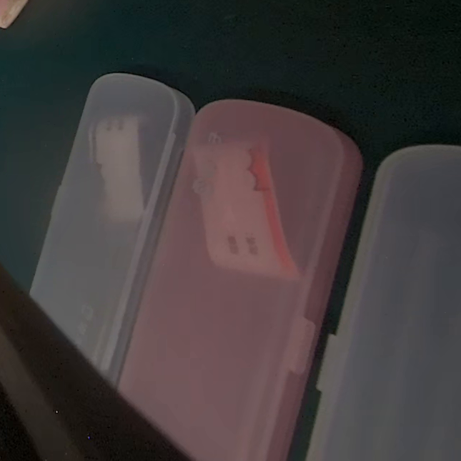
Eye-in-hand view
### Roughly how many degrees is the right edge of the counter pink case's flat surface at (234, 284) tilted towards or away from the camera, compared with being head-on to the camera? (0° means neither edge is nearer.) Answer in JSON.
{"direction": "towards", "degrees": 30}

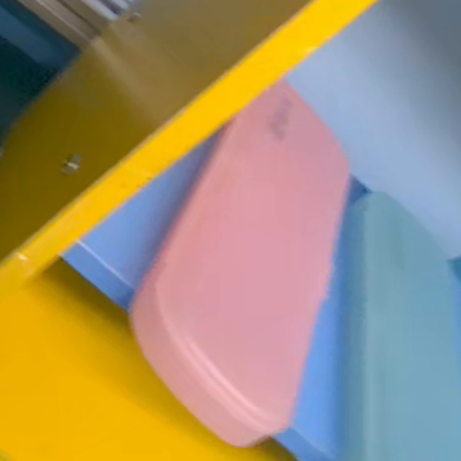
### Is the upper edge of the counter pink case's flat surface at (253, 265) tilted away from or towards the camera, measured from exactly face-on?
away

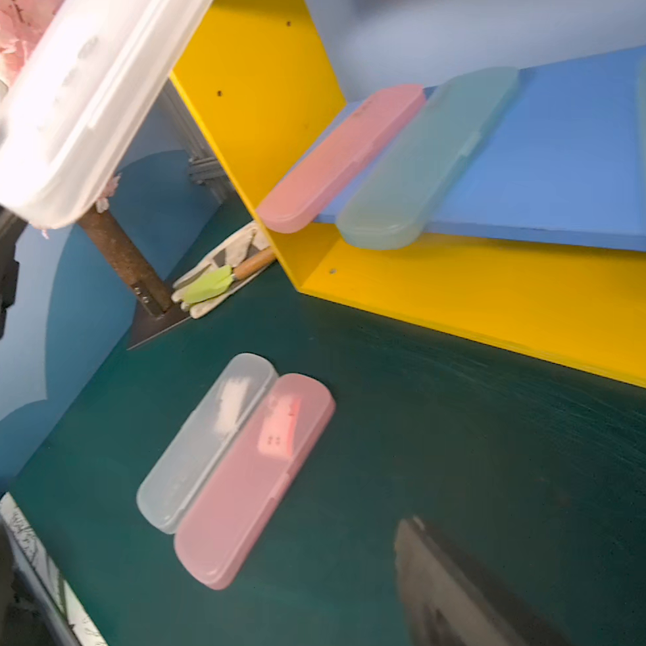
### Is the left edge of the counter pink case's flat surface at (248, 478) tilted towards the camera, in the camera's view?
no

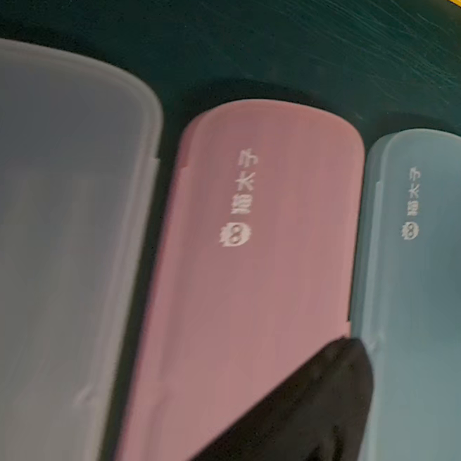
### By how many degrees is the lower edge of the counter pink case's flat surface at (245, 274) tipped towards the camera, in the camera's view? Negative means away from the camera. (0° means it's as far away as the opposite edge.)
-6

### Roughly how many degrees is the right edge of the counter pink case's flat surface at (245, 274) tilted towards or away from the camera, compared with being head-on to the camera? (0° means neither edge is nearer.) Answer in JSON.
{"direction": "away", "degrees": 20}

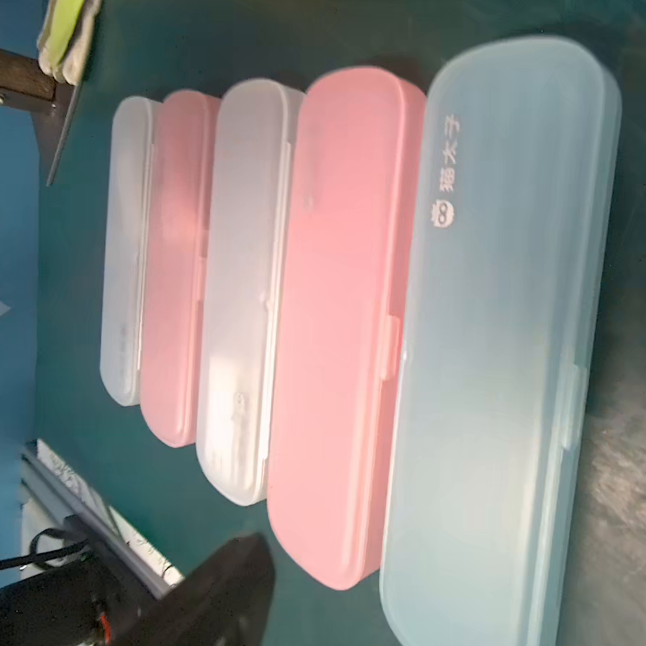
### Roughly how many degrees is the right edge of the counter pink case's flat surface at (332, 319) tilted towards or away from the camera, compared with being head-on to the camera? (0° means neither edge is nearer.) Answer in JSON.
{"direction": "towards", "degrees": 52}

